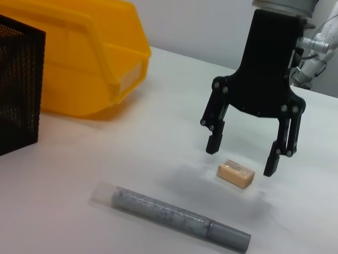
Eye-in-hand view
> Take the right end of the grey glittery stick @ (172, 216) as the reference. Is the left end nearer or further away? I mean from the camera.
further away
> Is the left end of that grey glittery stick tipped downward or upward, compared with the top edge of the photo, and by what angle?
20 degrees up
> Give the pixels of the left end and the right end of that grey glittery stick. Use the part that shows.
(96, 188) and (248, 245)
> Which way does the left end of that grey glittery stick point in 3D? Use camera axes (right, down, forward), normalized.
(-0.92, -0.30, 0.25)
